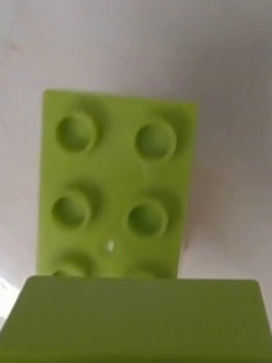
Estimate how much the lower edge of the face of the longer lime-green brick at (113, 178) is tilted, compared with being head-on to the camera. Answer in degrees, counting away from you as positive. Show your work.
Normal (right, down, forward): x=-0.07, y=0.13, z=-0.99
Result: 7
